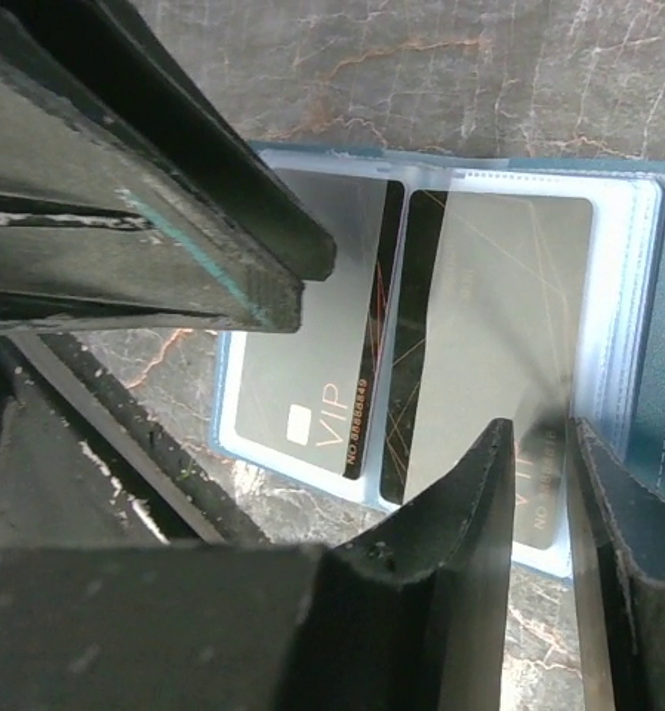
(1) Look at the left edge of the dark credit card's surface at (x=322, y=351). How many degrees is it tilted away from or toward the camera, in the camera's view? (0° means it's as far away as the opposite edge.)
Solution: away by 50°
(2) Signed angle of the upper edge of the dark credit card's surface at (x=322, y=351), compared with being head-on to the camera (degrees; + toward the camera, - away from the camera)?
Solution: -2
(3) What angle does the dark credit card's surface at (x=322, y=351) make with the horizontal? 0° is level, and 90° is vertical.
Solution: 2°
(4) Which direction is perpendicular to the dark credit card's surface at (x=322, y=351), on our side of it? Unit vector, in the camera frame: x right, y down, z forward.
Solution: (-0.76, -0.02, -0.65)
